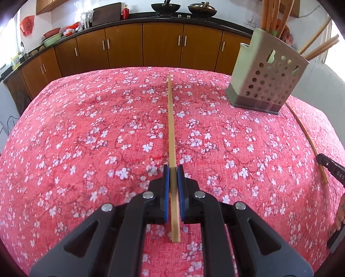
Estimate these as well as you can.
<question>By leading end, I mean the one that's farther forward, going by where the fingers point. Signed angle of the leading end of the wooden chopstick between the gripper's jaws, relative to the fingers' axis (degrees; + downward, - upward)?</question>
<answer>-35</answer>
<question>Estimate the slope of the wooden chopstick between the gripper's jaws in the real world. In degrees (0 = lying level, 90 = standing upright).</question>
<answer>1 deg</answer>
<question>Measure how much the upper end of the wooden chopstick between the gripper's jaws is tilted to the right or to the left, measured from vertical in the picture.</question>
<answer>2 deg to the left</answer>
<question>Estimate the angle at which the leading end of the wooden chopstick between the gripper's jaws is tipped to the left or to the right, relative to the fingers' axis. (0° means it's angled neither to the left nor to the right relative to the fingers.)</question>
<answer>2 deg to the left</answer>
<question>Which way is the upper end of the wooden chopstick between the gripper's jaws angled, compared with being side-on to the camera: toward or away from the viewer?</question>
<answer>away from the viewer</answer>
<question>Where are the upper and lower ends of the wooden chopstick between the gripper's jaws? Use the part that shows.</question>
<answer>column 169, row 73 and column 175, row 242</answer>
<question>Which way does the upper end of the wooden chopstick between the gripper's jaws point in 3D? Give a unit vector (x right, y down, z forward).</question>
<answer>x=-0.03, y=-0.78, z=0.63</answer>
